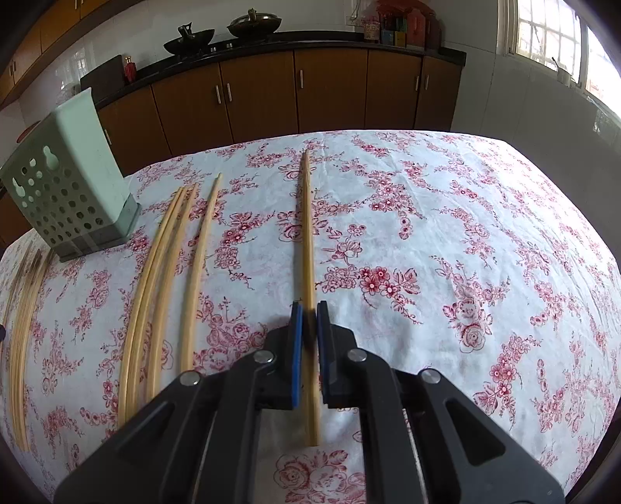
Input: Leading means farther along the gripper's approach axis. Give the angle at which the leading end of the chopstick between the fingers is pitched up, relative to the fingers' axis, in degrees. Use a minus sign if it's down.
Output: 35
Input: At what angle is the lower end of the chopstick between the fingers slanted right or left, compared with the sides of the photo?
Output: 1 degree right.
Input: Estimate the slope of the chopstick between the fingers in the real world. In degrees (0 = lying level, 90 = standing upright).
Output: 0 degrees.
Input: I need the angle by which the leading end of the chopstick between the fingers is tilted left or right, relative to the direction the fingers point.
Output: 1 degree left.
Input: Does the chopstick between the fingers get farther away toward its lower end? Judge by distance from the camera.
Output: No.
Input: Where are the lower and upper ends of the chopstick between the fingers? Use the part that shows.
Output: (312, 446) and (306, 149)
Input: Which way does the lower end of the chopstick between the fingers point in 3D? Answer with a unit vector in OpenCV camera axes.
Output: [0.02, 0.76, -0.65]
